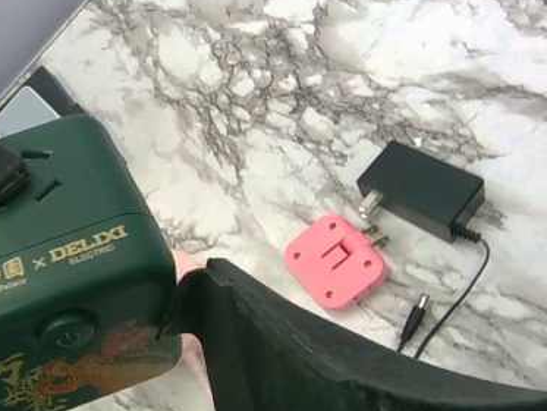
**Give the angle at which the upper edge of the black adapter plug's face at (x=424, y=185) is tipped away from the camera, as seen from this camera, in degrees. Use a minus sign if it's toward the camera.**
28

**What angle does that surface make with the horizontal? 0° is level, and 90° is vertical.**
3°.

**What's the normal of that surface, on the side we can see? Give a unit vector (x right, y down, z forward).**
x=-0.28, y=-0.44, z=-0.86

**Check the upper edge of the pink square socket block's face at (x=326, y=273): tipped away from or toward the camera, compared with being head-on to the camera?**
Away.

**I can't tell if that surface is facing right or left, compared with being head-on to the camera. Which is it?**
Left.

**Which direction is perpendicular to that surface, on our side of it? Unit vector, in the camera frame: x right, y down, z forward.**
x=-0.36, y=-0.34, z=-0.87

